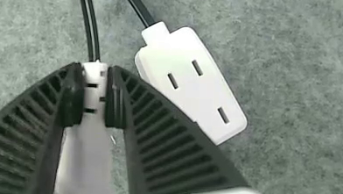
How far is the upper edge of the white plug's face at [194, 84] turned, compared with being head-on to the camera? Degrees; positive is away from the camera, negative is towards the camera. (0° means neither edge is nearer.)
9
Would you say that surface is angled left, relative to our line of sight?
no
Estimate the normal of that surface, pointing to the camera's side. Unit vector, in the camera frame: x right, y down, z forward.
x=0.18, y=-0.12, z=-0.98
